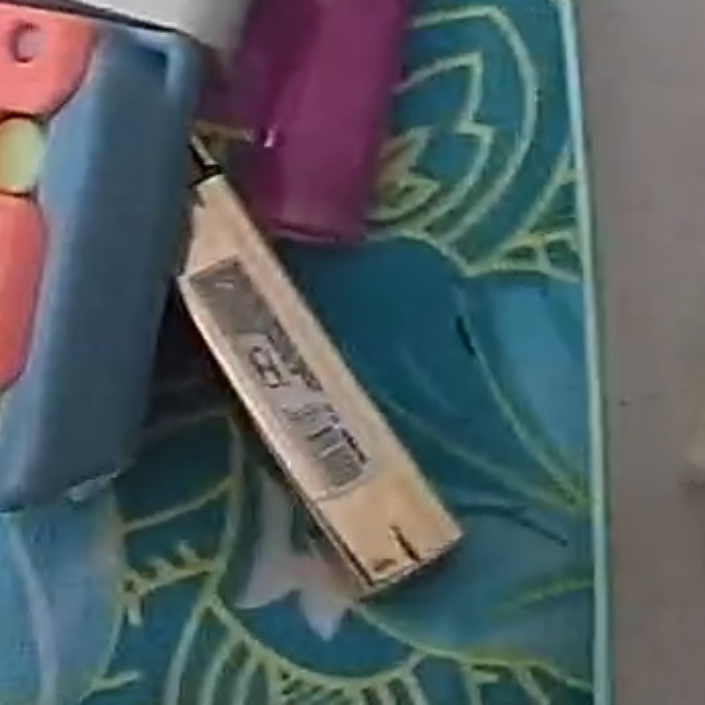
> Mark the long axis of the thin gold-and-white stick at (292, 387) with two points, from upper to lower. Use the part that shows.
(183, 189) and (408, 579)
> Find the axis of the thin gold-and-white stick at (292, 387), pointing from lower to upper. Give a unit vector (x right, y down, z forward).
x=-0.49, y=-0.86, z=0.16
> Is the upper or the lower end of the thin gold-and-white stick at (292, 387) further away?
The upper end
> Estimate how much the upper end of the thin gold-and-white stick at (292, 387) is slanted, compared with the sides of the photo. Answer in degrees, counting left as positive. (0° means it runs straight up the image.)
30
